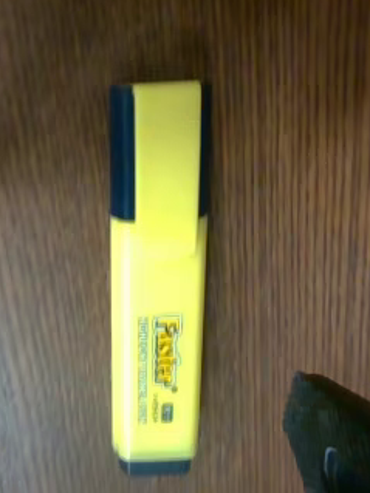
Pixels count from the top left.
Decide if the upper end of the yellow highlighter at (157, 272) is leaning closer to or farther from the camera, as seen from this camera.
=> closer
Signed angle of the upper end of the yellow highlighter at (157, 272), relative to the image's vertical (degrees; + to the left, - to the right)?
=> -2
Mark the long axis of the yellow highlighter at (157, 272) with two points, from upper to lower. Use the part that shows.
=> (162, 83) and (150, 476)
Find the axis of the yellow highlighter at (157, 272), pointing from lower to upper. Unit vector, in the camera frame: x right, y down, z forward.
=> x=0.05, y=-0.91, z=-0.40
